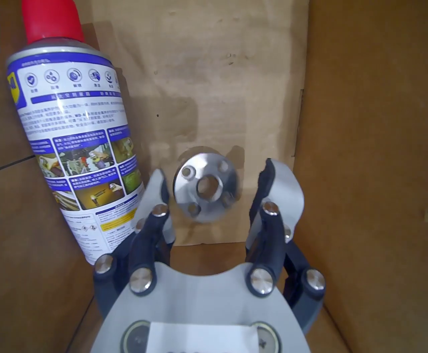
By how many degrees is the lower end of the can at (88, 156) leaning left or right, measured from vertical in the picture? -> right by 13°
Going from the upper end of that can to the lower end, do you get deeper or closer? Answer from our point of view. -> deeper
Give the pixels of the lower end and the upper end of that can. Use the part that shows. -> (115, 254) and (64, 38)
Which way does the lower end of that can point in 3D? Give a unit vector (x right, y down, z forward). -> (0.01, 0.93, 0.36)
